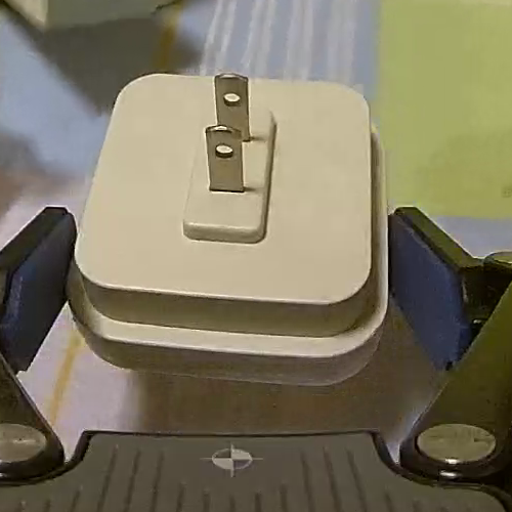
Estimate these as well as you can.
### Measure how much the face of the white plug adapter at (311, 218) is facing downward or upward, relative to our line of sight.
Upward by 33°

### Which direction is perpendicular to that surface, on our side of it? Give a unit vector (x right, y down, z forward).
[-0.01, -0.51, -0.86]

